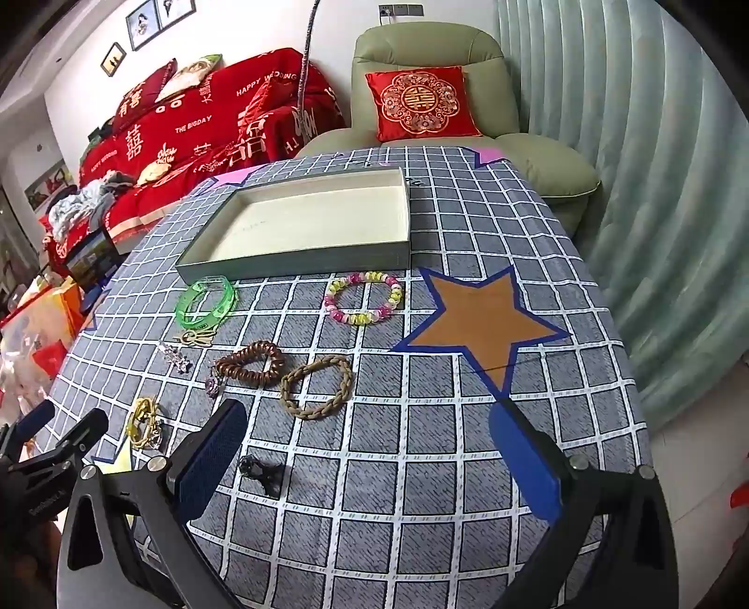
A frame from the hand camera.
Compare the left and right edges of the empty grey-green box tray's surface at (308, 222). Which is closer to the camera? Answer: Right.
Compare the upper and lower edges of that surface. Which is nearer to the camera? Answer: Lower.
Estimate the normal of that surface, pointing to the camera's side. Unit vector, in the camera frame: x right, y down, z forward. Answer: (-0.08, -0.67, -0.74)
